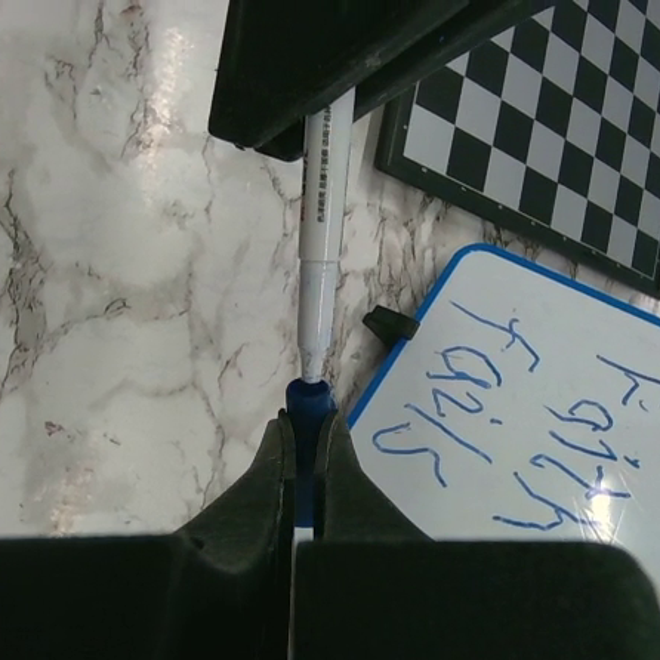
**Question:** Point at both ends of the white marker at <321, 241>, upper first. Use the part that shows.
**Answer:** <332, 87> and <311, 382>

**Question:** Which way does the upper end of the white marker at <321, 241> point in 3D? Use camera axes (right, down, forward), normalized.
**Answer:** [0.07, -0.97, -0.21]

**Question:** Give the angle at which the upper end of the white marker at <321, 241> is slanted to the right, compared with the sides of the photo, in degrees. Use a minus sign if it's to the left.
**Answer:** 4

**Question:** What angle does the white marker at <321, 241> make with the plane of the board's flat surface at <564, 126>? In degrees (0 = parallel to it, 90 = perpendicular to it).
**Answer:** 13 deg

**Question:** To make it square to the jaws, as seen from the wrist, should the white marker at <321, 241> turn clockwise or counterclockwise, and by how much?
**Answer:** Turn it 6 deg counterclockwise

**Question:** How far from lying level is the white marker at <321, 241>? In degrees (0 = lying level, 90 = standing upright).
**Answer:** 13 deg

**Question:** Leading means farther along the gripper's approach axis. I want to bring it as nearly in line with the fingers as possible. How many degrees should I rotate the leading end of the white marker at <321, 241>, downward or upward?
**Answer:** Turn it 55 deg downward

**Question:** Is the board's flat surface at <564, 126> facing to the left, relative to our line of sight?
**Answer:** Nope

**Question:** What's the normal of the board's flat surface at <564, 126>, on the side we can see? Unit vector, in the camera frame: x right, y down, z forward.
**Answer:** [0.50, -0.01, -0.87]

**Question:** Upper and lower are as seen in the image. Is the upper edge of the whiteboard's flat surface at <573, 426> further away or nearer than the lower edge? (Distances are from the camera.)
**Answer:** Further away

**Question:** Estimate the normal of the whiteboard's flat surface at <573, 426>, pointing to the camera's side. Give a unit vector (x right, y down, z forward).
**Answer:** [-0.10, -0.47, -0.88]

